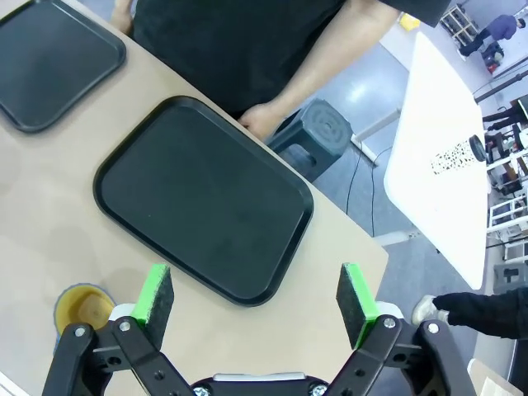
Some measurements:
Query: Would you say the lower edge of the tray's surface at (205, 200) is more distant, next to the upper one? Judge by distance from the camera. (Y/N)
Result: N
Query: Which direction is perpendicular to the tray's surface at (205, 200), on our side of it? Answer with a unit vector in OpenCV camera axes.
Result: (0.44, -0.30, -0.85)
